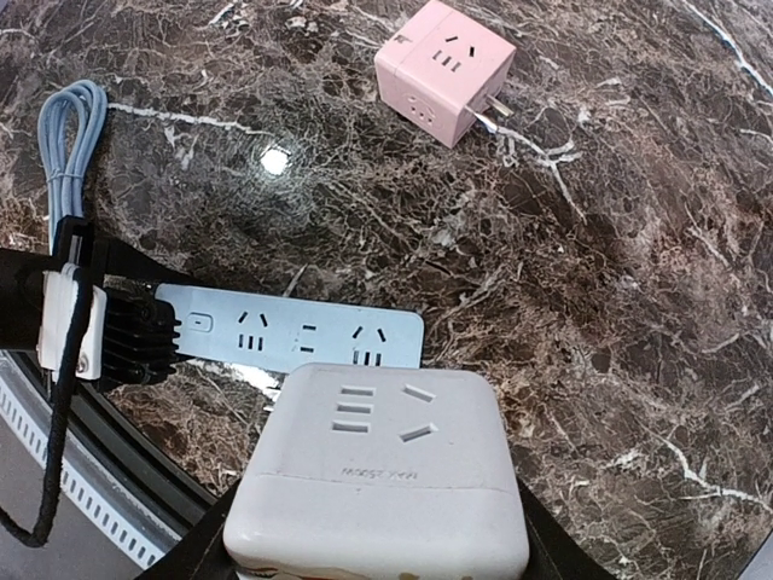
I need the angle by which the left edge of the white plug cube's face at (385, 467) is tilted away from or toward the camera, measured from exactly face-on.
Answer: toward the camera by 5 degrees
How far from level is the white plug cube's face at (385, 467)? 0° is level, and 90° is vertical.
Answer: 64 degrees
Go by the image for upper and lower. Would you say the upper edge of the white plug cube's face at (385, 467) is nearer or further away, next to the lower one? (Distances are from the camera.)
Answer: further away
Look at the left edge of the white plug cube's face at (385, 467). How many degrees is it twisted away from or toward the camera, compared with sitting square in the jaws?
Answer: toward the camera by 4 degrees
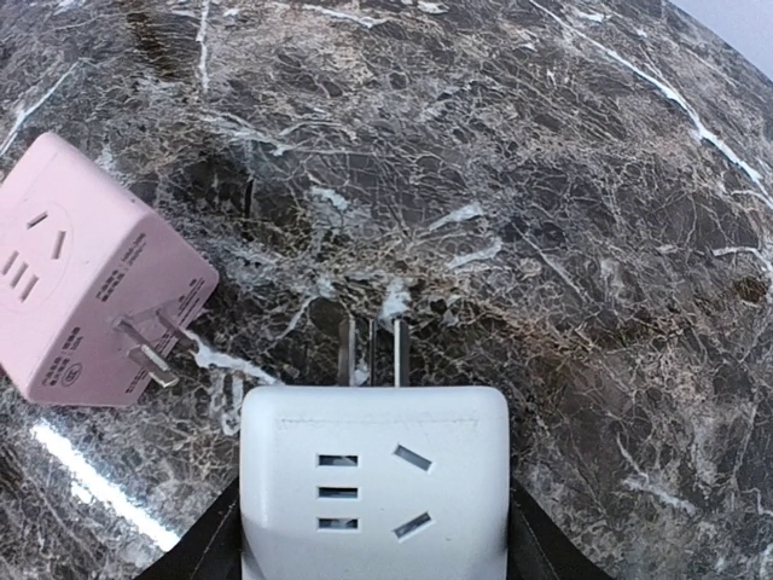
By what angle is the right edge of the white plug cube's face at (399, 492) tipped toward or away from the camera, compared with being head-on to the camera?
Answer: away from the camera by 5 degrees
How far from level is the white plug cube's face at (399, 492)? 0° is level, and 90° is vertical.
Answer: 1 degree
